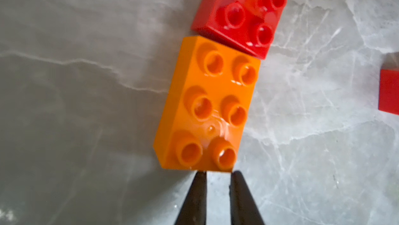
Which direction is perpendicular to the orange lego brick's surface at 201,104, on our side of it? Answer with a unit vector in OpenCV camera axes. (0.32, 0.24, -0.92)
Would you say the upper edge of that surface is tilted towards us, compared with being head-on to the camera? yes
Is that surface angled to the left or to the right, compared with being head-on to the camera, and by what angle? 20 degrees to the right
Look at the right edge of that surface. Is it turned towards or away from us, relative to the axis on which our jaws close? away from us
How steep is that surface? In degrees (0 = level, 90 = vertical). 4 degrees
